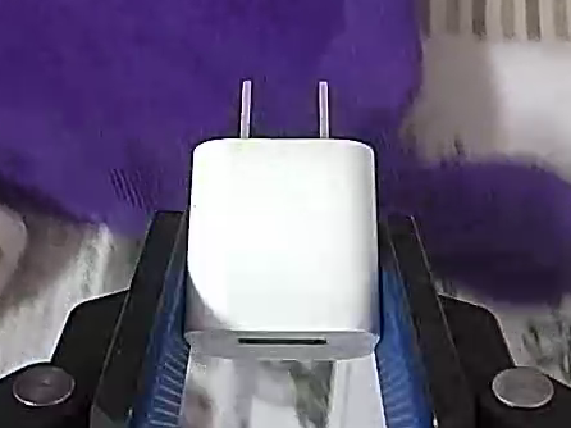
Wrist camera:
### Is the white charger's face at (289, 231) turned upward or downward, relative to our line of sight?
Up

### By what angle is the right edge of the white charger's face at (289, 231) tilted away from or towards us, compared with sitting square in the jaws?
2 deg towards

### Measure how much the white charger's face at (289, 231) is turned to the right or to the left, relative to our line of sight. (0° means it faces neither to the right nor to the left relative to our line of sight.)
1 deg left

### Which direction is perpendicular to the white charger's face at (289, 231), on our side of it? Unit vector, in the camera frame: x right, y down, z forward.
(-0.02, -0.37, -0.93)

